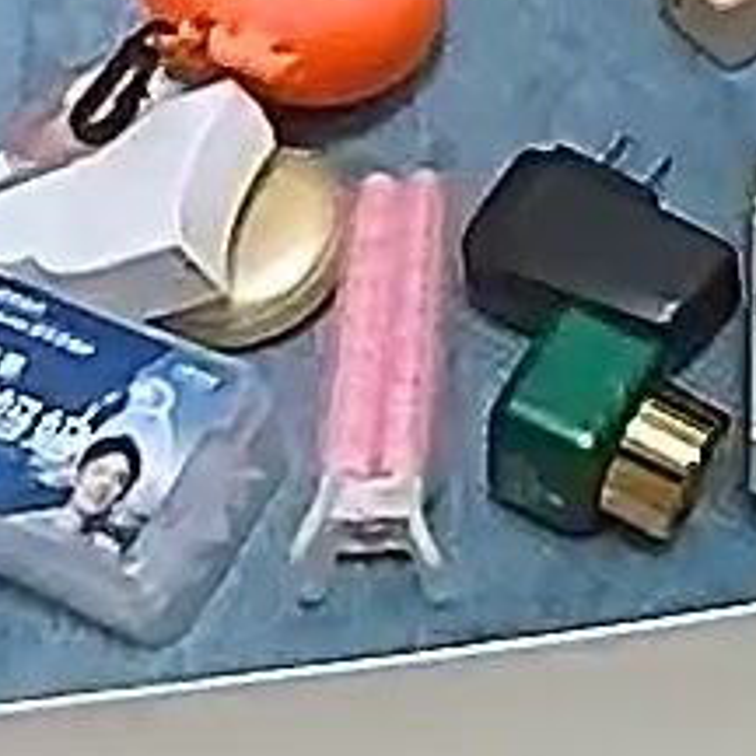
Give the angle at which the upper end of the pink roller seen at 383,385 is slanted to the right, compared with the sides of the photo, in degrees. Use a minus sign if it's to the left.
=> 7
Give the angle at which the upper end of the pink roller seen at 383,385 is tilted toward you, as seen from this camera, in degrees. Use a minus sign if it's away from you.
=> -31
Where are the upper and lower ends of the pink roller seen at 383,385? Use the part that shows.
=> 410,167 and 359,603
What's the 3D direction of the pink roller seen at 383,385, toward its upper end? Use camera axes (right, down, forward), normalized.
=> x=0.10, y=-0.85, z=0.51
